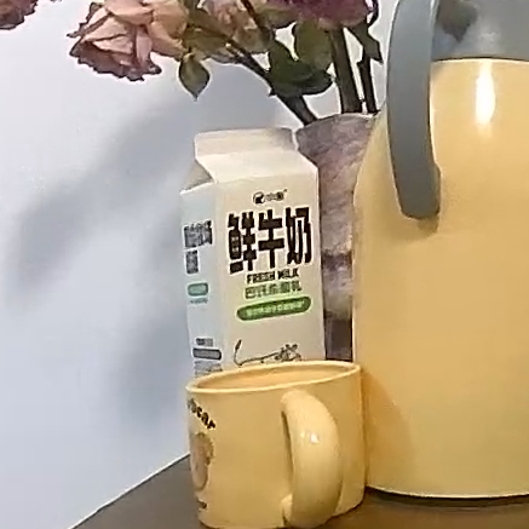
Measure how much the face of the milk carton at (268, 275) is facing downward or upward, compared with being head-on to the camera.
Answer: upward by 2°
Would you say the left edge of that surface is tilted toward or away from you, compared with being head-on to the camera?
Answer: toward me
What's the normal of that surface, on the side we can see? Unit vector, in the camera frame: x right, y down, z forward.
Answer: (0.36, -0.05, -0.93)
